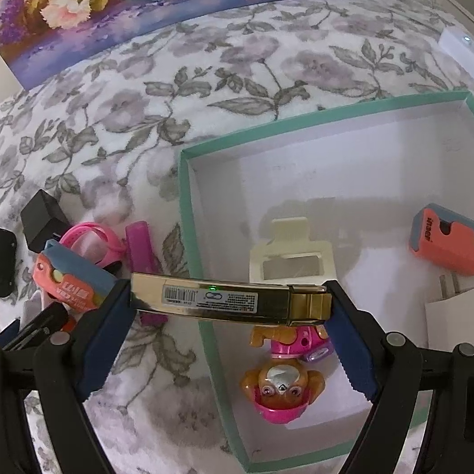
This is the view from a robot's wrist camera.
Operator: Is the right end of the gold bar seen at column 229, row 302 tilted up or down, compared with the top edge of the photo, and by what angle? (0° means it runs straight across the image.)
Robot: 6° down.
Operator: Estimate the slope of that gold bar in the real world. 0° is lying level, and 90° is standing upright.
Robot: 7°.
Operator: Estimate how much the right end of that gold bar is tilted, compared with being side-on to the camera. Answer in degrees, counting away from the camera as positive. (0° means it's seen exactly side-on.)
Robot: -3
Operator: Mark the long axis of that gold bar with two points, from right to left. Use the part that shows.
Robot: column 330, row 308 and column 129, row 288
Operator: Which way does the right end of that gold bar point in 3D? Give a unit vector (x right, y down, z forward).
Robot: x=1.00, y=0.08, z=-0.05
